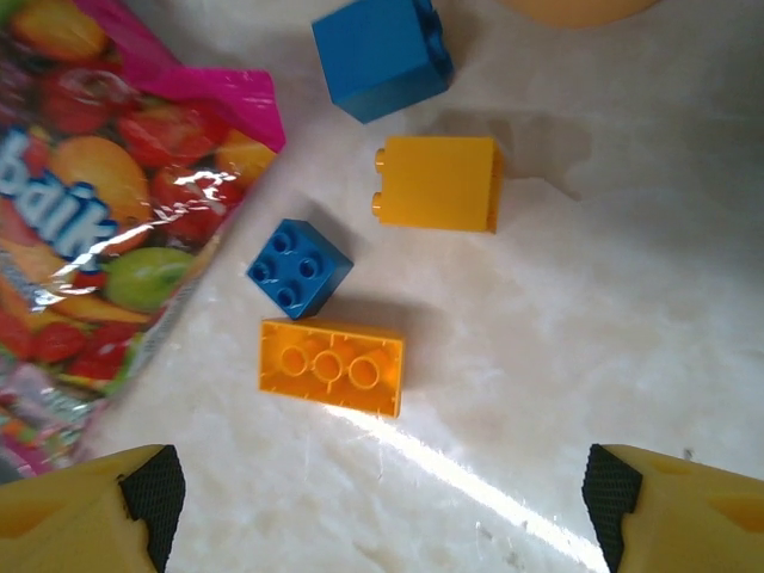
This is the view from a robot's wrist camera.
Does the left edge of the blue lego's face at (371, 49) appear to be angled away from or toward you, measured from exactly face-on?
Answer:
Away.
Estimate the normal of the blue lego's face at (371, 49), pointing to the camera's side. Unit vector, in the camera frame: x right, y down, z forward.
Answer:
x=-0.34, y=0.08, z=-0.94
